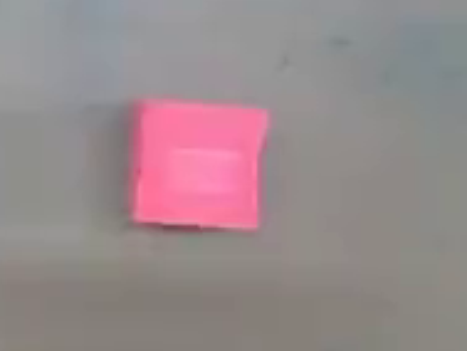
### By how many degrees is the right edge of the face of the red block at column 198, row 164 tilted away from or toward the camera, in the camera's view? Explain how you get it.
Normal (right, down, forward): (0.17, 0.02, -0.99)
Result: Away by 8 deg.

